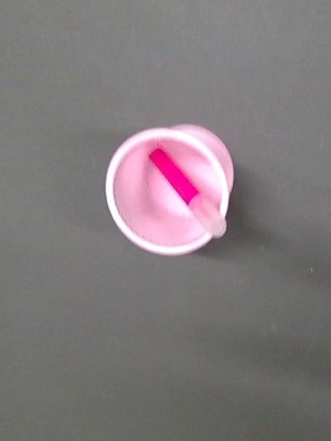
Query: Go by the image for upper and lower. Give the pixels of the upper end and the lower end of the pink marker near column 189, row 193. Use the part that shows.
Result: column 153, row 150 and column 223, row 234
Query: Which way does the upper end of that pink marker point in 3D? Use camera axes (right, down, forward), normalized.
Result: (-0.40, -0.54, 0.74)
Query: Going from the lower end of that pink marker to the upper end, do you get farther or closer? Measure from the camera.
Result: Farther
